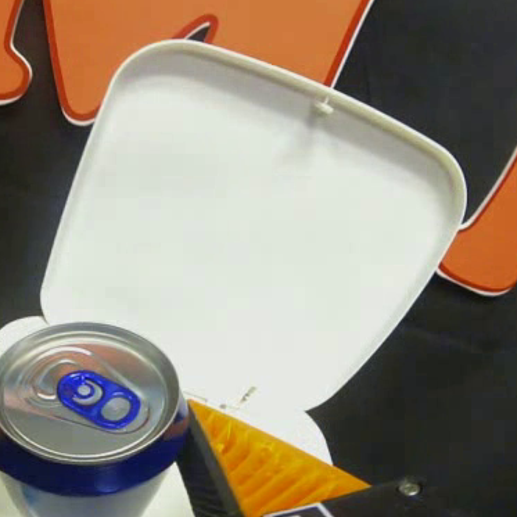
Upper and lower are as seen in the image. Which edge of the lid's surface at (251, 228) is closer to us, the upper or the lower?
the upper edge
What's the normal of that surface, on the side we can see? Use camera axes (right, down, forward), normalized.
[0.09, 0.39, -0.92]
